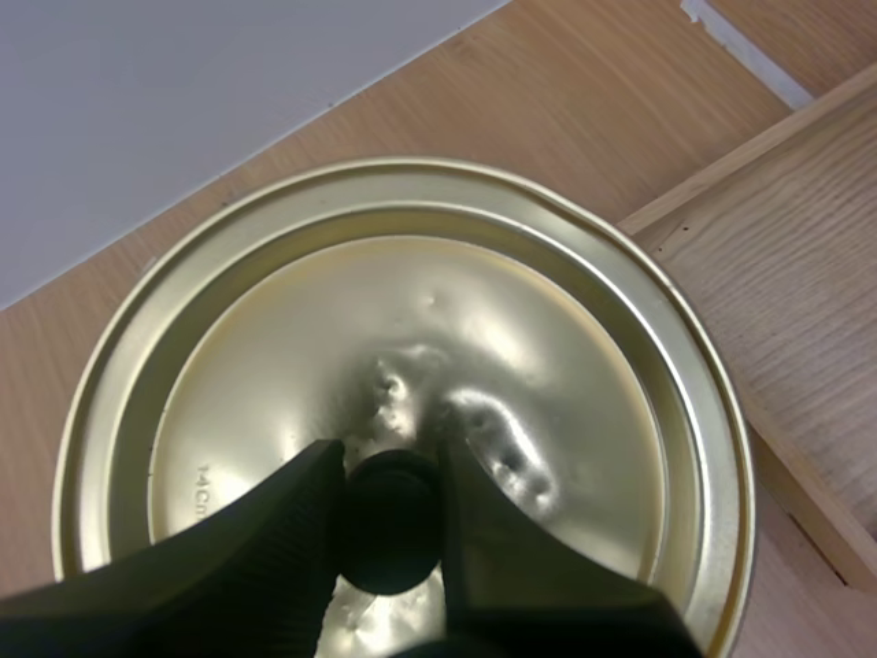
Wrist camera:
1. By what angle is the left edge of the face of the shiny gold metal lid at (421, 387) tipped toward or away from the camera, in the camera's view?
4 degrees away from the camera
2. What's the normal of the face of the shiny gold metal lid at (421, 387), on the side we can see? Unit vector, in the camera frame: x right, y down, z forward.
(-0.04, -0.06, -1.00)
